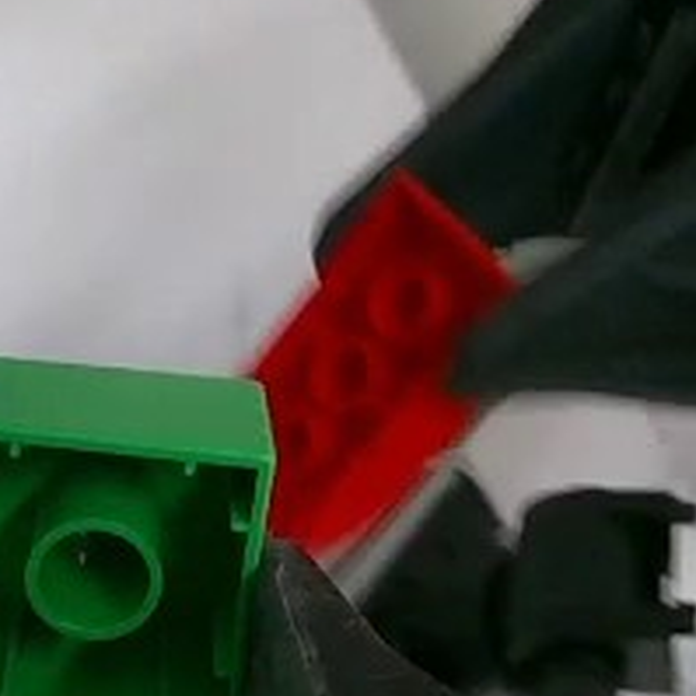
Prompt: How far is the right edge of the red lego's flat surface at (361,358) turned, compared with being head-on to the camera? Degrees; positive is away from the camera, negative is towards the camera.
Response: -23

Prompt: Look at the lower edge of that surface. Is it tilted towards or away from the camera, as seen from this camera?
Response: towards the camera

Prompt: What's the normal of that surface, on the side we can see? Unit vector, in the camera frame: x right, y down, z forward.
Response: [-0.40, -0.14, -0.91]

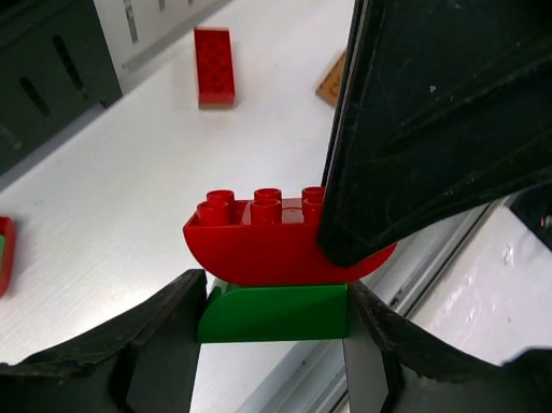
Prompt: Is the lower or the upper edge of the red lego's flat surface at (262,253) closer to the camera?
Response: the upper edge

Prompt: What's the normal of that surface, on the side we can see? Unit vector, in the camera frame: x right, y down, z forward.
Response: [-0.02, 0.28, -0.96]

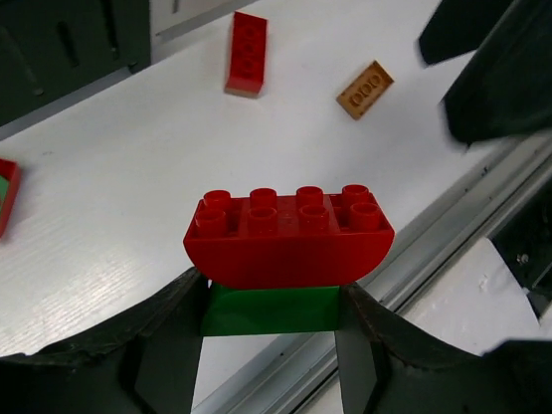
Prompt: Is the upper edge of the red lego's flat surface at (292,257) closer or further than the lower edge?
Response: closer

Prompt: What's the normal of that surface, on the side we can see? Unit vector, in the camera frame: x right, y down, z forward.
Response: [-0.01, 0.43, -0.90]

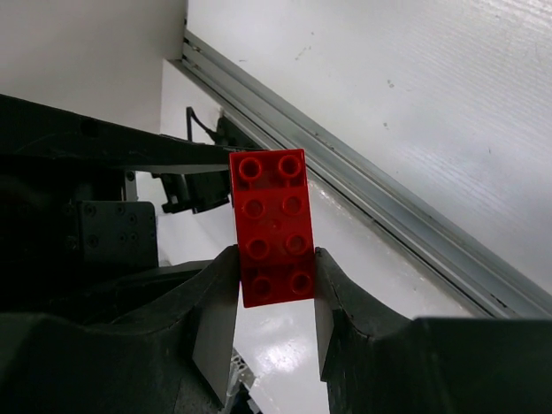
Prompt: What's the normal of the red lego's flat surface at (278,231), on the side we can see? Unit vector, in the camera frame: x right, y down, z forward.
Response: [0.09, -0.03, -1.00]

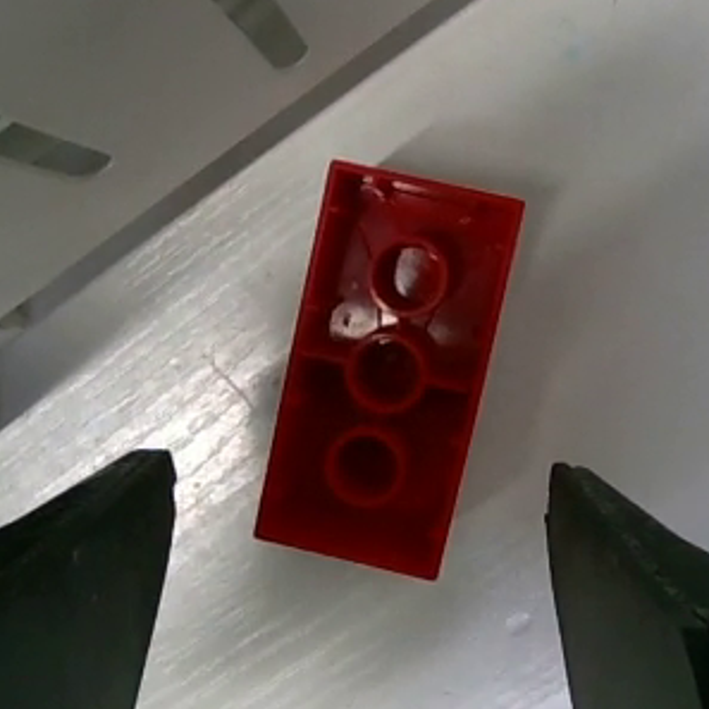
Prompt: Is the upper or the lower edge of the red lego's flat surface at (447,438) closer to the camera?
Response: the upper edge

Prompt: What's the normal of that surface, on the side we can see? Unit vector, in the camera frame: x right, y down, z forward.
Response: [-0.11, 0.08, -0.99]

